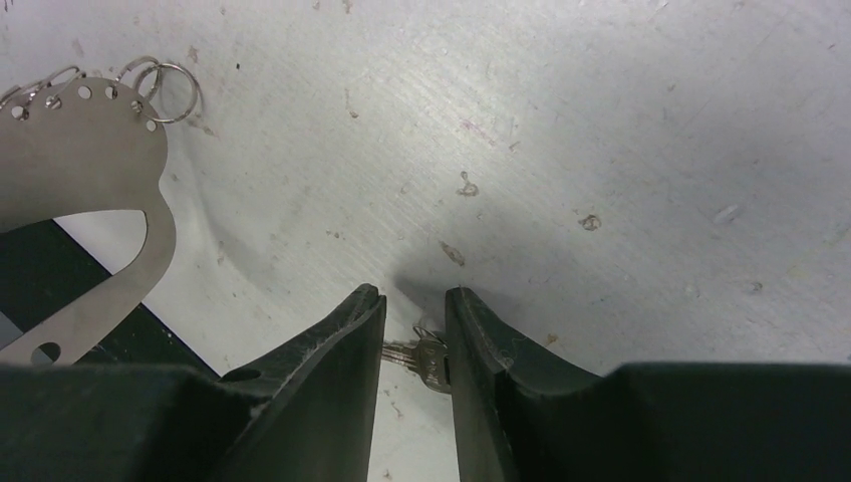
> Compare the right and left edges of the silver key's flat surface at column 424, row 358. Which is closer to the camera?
Right.
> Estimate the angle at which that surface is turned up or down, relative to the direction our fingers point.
30° up.
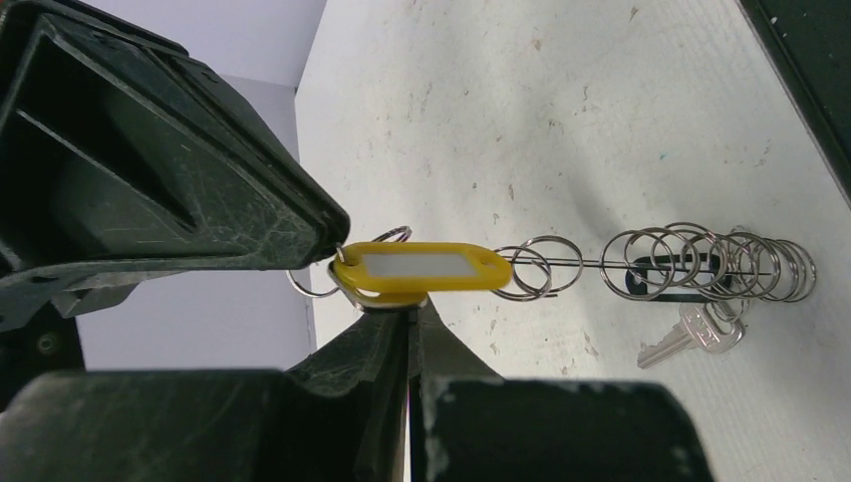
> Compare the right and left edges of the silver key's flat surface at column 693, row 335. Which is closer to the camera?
Right.
